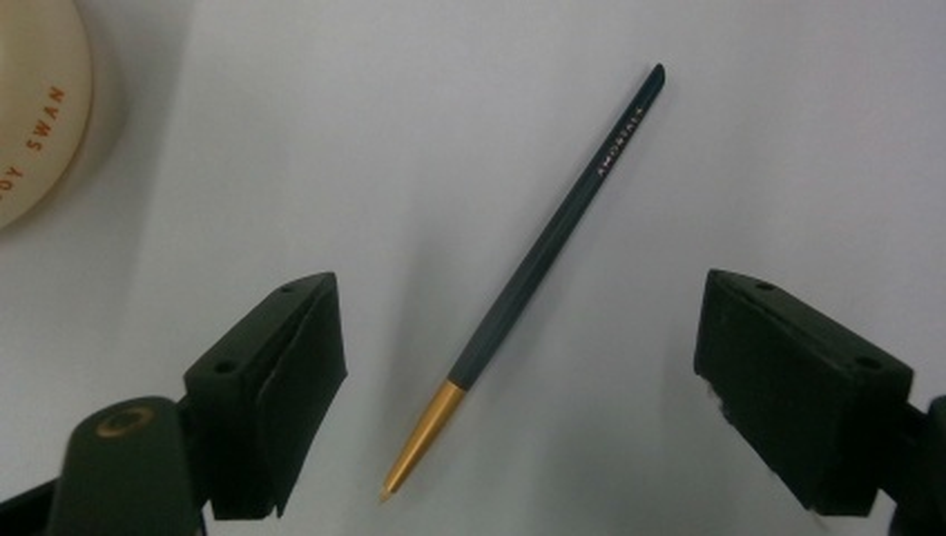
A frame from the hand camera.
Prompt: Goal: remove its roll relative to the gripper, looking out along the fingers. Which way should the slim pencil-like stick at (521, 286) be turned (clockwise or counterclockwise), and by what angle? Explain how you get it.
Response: Ends: upper (663, 66); lower (383, 499)
Axis, lower to upper (right, down, forward): x=0.55, y=-0.84, z=0.03
Fingers: x=0.00, y=-0.32, z=0.95
Result: turn it 35 degrees counterclockwise

